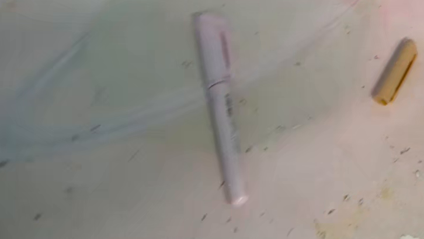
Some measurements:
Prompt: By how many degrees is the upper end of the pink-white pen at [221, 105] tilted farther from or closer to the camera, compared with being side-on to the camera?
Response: 23° farther

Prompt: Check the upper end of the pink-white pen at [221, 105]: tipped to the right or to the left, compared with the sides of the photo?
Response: left

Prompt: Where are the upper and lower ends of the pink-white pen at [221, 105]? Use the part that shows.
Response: [207, 10] and [236, 207]

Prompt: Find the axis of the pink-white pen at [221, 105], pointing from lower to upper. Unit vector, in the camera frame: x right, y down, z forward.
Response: (-0.21, -0.91, 0.36)

